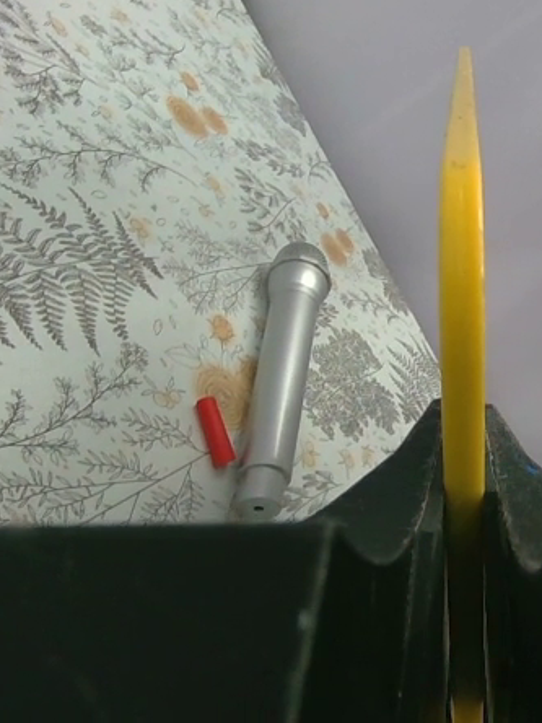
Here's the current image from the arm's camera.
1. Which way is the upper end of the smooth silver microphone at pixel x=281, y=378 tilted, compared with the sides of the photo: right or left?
Right.
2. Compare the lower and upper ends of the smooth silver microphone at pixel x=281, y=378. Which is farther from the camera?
Upper.
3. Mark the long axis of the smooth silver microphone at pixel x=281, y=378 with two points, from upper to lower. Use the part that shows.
x=304, y=243 and x=258, y=519
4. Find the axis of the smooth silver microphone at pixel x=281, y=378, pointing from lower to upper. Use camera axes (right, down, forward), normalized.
(0.13, -0.71, 0.69)
